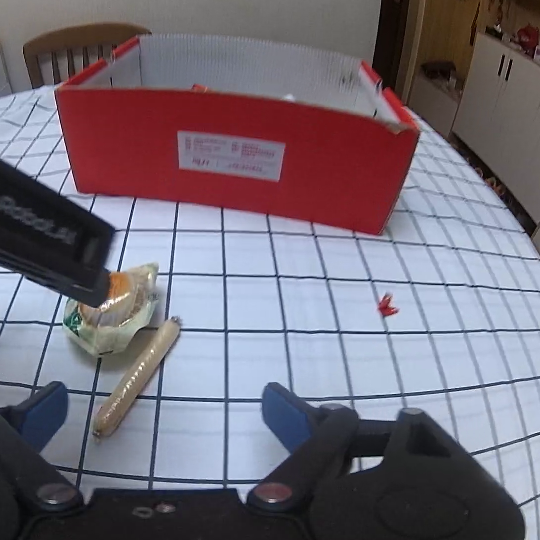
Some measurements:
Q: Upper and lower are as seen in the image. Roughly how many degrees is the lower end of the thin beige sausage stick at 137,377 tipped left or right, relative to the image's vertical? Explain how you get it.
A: Ends: lower 95,436; upper 178,317
Result: left by 35°
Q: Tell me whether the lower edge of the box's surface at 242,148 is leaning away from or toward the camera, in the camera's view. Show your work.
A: Normal (right, down, forward): x=-0.08, y=0.76, z=-0.65
Result: away
